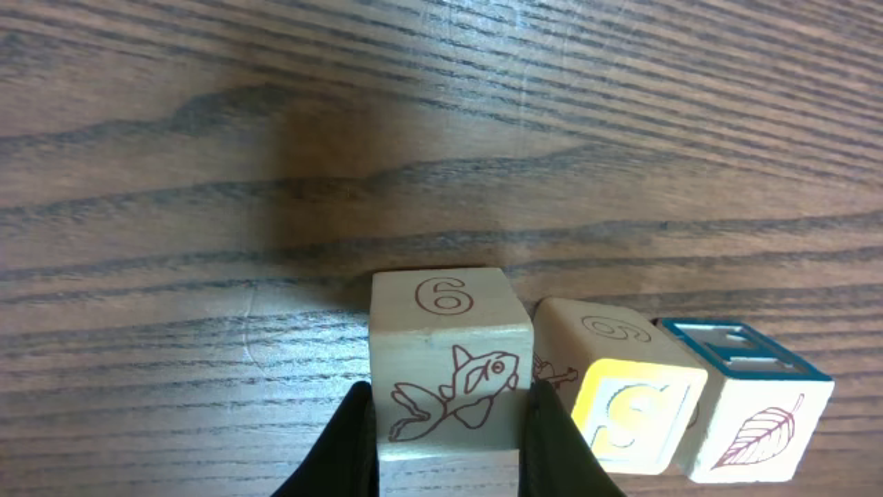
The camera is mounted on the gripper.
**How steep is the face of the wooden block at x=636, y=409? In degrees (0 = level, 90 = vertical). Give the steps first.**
Normal (right, down, forward): x=0.12, y=0.29, z=-0.95
Up: x=0.14, y=0.32, z=-0.94
Result: 2°

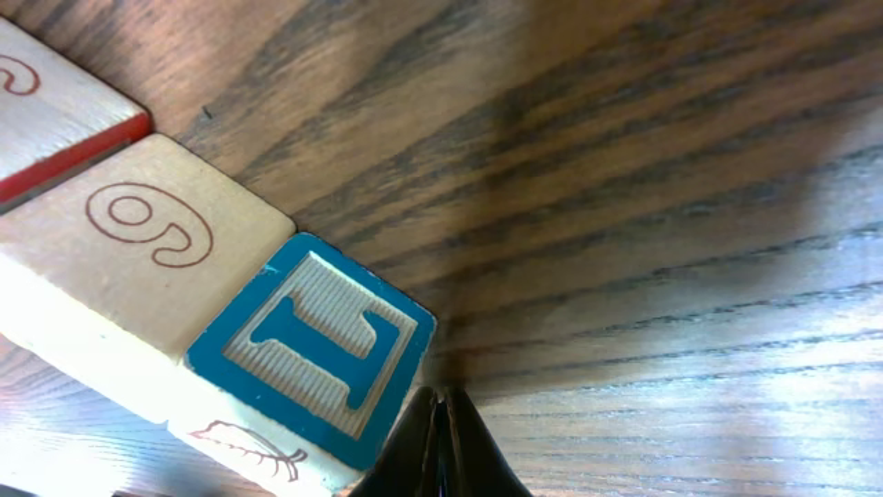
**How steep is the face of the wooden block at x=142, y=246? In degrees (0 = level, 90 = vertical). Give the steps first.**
Normal (right, down, forward): x=0.48, y=-0.57, z=-0.66
Up: x=-0.31, y=0.61, z=-0.73
Result: 89°

